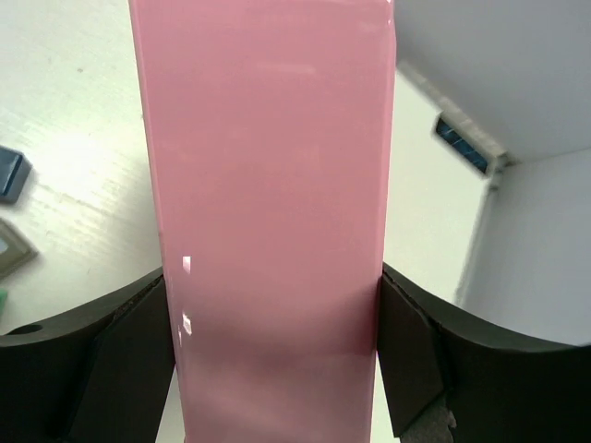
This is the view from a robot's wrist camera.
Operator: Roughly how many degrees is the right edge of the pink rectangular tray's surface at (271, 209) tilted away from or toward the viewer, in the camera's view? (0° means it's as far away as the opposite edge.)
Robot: 2 degrees away from the viewer
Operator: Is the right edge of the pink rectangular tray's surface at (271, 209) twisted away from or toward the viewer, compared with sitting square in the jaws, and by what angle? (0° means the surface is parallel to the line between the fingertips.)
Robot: 6 degrees away from the viewer
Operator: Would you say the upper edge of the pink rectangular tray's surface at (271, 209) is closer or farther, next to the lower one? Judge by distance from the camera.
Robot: closer
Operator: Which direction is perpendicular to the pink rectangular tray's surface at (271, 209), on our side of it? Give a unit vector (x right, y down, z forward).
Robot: [0.09, 0.24, -0.97]
